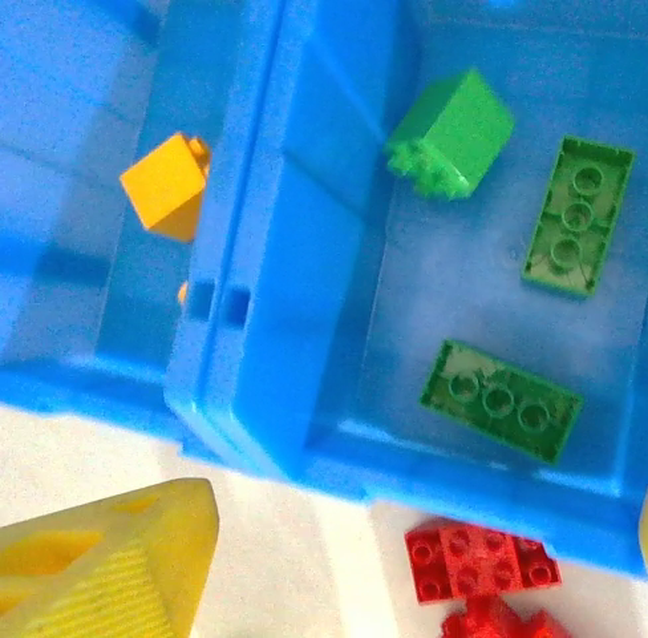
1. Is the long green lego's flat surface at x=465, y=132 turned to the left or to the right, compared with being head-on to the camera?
to the right
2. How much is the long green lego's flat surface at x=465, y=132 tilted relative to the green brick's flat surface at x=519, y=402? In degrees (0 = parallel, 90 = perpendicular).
46°
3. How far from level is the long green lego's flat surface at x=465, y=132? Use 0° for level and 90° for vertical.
44°
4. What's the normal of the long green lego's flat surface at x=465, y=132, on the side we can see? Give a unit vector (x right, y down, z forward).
[0.37, 0.06, -0.93]
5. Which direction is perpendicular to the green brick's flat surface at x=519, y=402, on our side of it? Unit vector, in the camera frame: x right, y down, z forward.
[-0.41, -0.06, -0.91]
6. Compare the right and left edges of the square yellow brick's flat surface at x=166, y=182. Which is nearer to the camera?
the right edge
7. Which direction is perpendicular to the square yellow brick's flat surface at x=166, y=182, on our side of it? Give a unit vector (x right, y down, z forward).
[-0.35, -0.05, -0.93]
